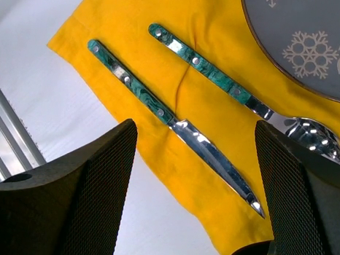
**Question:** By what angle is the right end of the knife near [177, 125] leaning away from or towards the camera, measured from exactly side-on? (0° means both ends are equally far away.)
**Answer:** towards by 8 deg

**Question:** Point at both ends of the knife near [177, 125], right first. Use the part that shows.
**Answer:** [269, 210] and [88, 41]

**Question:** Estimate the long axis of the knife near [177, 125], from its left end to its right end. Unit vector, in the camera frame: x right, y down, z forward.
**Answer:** (0.72, 0.68, -0.13)

